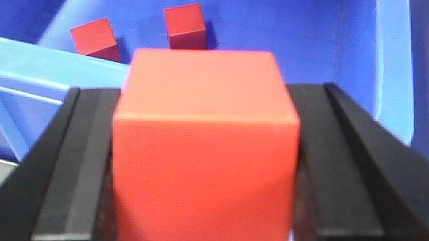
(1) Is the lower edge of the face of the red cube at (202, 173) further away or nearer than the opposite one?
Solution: further away
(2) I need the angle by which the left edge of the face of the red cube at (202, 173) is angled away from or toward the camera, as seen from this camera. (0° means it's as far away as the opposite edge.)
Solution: 4 degrees toward
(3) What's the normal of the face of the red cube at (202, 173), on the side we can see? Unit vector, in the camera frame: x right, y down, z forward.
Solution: x=0.08, y=0.62, z=-0.78
